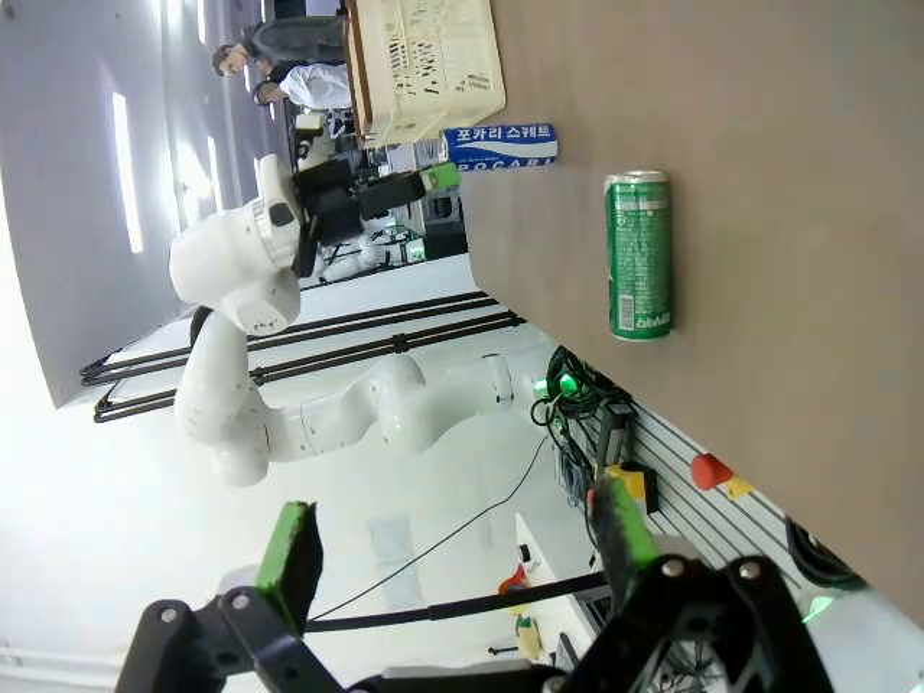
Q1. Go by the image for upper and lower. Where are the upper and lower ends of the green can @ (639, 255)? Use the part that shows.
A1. (635, 171) and (640, 340)

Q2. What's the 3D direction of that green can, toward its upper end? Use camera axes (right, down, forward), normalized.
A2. [-0.11, -0.94, -0.33]

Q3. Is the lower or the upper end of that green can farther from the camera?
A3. lower

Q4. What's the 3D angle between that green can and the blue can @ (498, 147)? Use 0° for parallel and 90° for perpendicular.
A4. 89°

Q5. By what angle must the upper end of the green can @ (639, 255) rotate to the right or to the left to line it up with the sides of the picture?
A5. turn it right by 2°

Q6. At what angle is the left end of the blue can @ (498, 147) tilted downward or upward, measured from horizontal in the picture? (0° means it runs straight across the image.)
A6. down by 5°

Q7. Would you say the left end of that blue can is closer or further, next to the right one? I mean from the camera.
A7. closer

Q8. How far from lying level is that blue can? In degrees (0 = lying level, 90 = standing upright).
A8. 83°

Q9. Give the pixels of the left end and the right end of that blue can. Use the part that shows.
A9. (440, 154) and (557, 142)

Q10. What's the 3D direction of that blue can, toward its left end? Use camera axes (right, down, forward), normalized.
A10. [-0.93, 0.23, -0.28]

